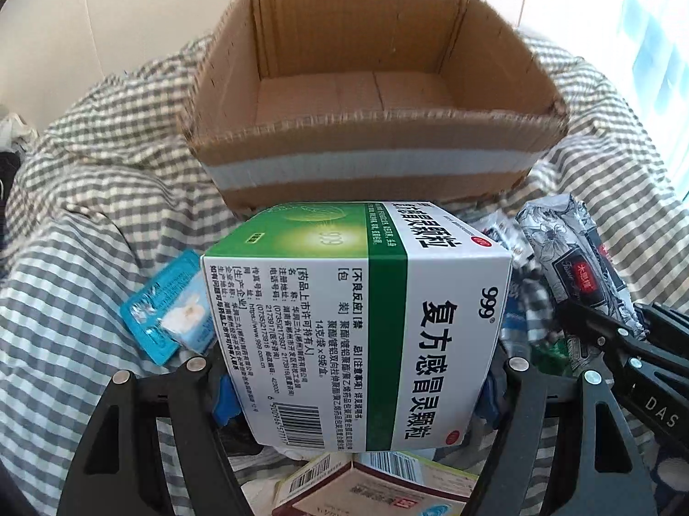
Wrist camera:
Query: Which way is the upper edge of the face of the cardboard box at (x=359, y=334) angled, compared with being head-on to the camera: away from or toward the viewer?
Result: toward
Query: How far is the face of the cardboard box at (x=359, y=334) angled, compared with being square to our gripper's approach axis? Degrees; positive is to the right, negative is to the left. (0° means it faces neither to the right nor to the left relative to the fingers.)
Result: -1
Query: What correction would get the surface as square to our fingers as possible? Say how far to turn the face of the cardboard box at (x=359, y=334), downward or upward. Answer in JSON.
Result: {"turn": "down", "degrees": 3}
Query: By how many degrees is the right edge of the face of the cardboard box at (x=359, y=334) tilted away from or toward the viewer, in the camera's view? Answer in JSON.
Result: {"direction": "none", "degrees": 0}
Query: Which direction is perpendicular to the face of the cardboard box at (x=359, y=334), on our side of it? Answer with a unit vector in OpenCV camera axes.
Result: (-0.05, 0.30, -0.95)
